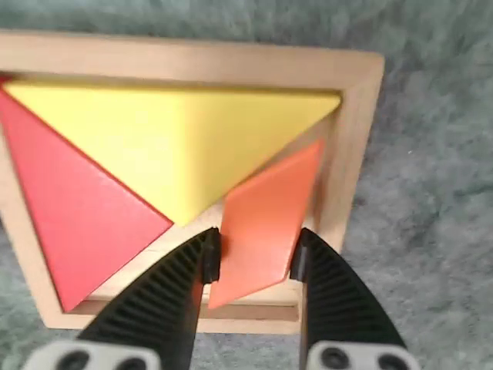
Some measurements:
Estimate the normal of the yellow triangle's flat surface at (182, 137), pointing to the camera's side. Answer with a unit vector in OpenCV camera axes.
x=0.00, y=0.50, z=-0.87
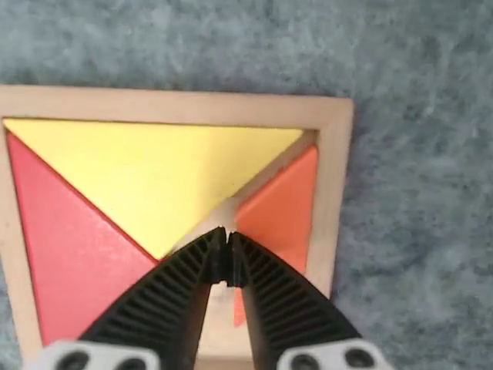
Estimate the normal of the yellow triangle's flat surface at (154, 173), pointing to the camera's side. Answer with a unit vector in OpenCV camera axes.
x=-0.02, y=0.34, z=-0.94
